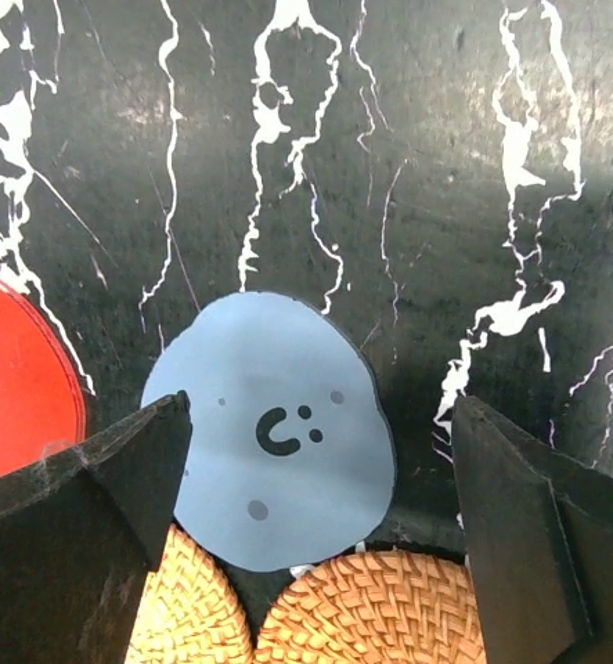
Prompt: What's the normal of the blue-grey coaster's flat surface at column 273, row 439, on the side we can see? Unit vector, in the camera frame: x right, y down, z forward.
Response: [-0.36, 0.20, -0.91]

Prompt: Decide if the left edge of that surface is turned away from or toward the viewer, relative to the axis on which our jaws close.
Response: away

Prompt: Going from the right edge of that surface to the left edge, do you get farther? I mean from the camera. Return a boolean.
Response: true

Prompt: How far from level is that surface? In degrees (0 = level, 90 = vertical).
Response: 0°

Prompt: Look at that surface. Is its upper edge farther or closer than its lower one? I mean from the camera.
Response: closer

